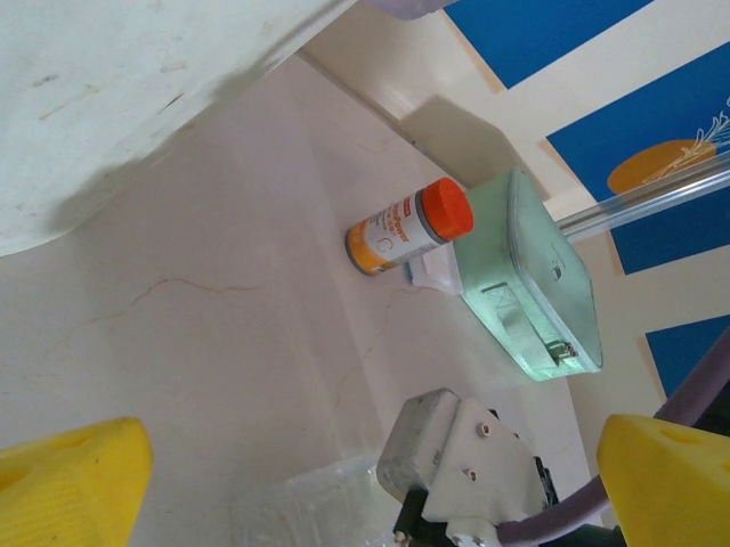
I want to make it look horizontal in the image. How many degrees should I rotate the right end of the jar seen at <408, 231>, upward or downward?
Turn it 27° down.
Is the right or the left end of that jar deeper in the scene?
Left.
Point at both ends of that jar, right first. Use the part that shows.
<468, 200> and <350, 261>
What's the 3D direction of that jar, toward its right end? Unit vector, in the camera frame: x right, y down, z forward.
[0.74, -0.36, -0.57]
